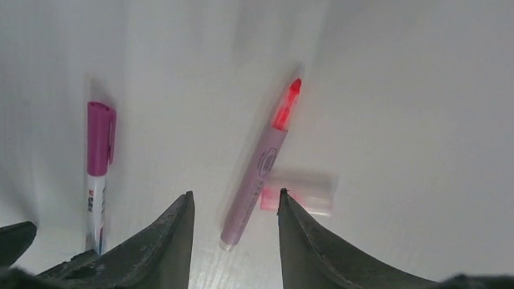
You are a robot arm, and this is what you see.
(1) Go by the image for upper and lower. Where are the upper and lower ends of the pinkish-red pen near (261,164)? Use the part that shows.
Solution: (298,78) and (223,249)
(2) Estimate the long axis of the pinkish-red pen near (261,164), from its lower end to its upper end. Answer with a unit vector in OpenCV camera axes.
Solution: [0.36, -0.85, -0.38]
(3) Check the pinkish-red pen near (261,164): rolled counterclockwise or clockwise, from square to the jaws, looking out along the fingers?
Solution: clockwise
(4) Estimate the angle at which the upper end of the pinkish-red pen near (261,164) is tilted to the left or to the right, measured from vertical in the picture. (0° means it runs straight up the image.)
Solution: to the right by 24°
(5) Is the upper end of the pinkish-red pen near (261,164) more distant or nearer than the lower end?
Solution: nearer
